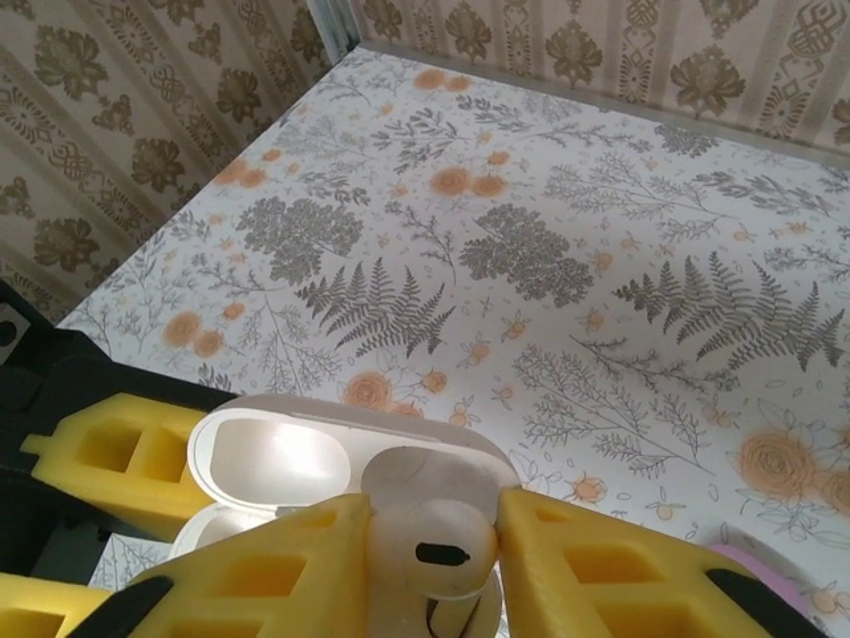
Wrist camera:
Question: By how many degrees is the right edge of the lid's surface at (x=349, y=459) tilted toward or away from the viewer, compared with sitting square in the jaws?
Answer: 5 degrees toward.

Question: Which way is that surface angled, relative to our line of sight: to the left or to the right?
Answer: Left.

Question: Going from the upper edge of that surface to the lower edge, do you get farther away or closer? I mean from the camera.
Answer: Farther away.

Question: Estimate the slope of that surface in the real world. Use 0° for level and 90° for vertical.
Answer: 51 degrees.

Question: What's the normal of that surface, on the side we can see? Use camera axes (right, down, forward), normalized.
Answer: [-0.09, 0.33, -0.94]

